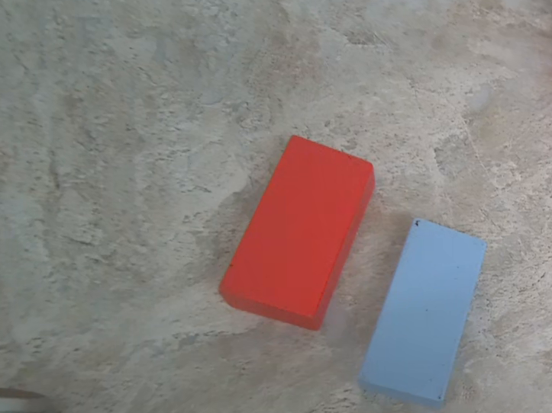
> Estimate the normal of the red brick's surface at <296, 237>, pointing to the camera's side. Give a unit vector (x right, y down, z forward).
x=-0.17, y=-0.46, z=-0.87
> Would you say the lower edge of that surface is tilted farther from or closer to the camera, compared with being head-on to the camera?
Closer.
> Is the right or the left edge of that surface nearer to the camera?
Right.
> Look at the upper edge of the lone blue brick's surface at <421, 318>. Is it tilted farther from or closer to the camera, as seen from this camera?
Farther.
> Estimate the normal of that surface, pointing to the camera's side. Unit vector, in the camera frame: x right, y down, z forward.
x=-0.20, y=-0.47, z=-0.86
